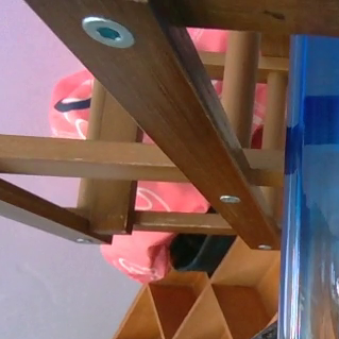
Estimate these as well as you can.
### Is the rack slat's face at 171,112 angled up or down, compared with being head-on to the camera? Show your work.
Normal (right, down, forward): x=-0.03, y=0.95, z=-0.32
Result: down

